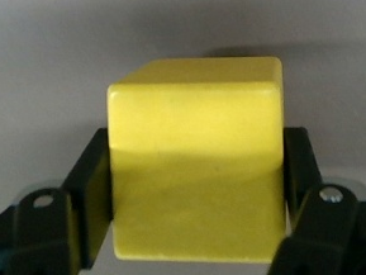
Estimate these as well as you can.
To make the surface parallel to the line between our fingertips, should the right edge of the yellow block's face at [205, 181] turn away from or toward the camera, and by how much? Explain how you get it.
Normal (right, down, forward): (-0.21, 0.32, -0.92)
Line between the fingertips: (1.00, 0.00, -0.09)
Result: Turn it 7° away from the camera.
